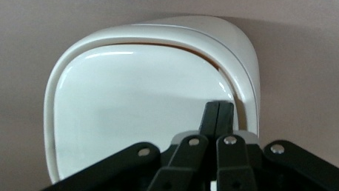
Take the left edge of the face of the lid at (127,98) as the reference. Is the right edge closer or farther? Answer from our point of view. Closer.
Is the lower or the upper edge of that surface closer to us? Upper.
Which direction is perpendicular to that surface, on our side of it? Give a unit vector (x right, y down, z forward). [-0.32, 0.38, -0.87]
